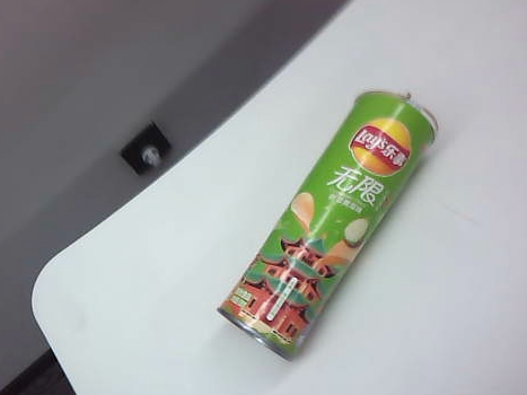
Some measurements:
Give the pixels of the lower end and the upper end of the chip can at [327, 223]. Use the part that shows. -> [253, 337] and [409, 95]
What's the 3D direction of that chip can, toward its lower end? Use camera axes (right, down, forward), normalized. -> (-0.52, 0.80, -0.28)
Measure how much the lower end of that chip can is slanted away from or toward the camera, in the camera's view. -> 19 degrees toward
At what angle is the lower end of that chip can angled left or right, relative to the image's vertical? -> 33 degrees left
